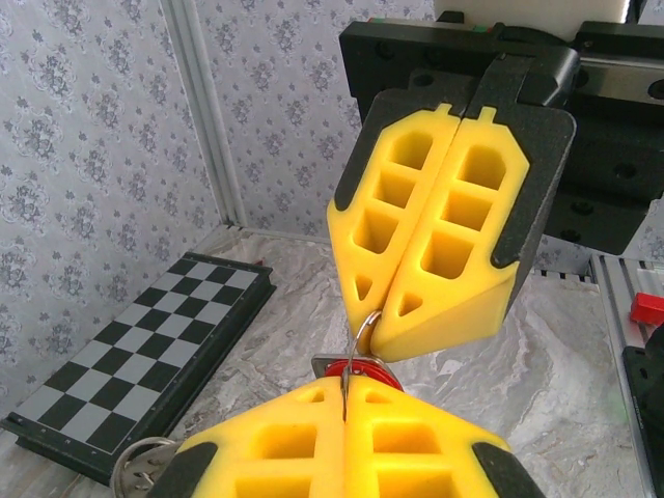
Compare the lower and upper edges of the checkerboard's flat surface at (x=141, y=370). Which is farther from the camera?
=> upper
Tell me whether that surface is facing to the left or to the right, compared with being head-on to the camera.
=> left
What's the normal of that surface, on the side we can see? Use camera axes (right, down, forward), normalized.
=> (-0.08, -0.81, -0.58)
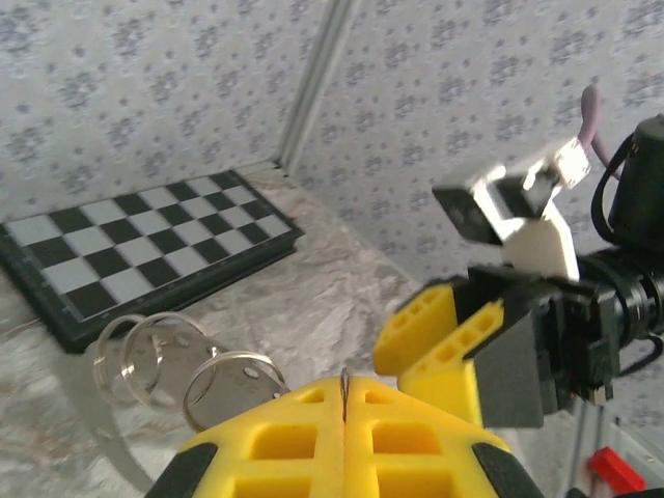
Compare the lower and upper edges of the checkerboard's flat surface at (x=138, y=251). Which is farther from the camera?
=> upper
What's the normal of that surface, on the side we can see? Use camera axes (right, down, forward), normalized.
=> (0.38, -0.70, -0.60)
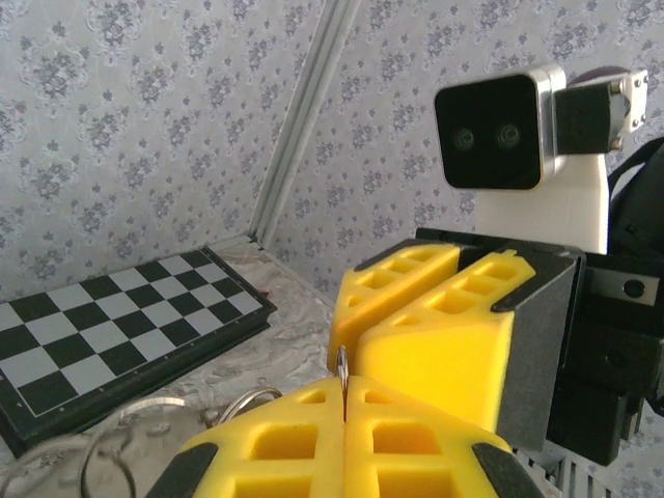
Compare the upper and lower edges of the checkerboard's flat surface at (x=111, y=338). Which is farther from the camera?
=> upper
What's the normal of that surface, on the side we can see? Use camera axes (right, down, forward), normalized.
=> (0.38, -0.79, -0.48)
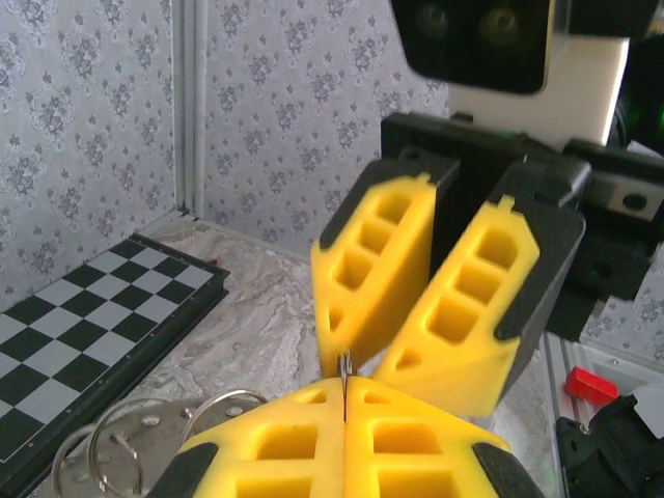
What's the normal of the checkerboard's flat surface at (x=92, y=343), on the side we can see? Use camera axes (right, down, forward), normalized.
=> (0.19, -0.81, -0.55)
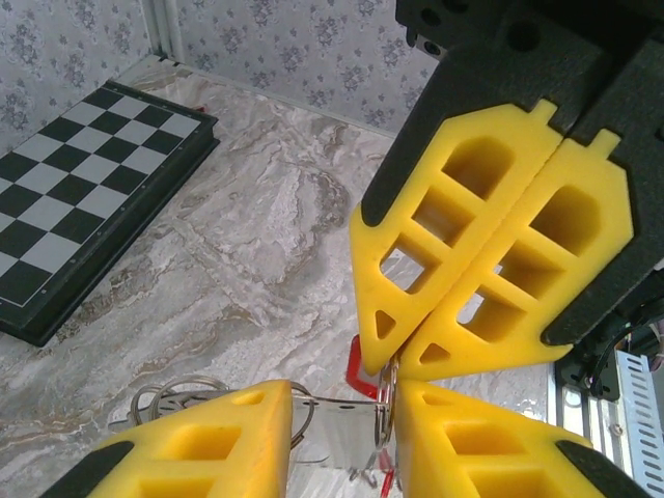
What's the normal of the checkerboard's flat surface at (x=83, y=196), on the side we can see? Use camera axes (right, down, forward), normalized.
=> (0.15, -0.59, -0.79)
